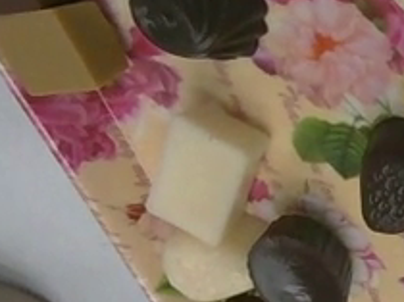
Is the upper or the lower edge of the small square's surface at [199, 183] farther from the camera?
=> the lower edge
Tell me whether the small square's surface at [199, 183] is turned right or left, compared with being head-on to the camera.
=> left
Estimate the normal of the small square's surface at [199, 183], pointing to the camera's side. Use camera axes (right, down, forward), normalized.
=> x=-0.53, y=0.46, z=-0.71
